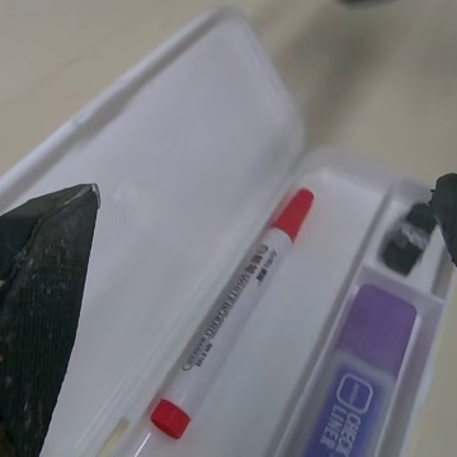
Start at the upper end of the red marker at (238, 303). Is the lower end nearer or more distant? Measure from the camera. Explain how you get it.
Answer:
Ends: lower (161, 430); upper (307, 190)
Axis, upper to lower (right, down, forward): x=-0.49, y=0.70, z=-0.51
Result: nearer
